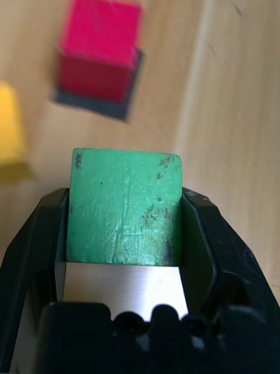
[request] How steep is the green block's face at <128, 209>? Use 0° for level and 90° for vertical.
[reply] 4°
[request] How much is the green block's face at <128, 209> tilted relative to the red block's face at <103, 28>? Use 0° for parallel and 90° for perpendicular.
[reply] 1°
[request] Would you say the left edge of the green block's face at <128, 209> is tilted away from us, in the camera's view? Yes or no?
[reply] no
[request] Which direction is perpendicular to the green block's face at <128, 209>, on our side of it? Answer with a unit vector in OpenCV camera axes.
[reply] (0.18, -0.19, -0.97)
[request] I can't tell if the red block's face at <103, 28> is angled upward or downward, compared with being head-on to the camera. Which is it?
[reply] up
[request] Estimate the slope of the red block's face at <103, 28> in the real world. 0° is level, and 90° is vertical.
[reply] 3°
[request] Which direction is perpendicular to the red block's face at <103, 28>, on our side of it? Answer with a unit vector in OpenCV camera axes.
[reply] (0.17, -0.21, -0.96)
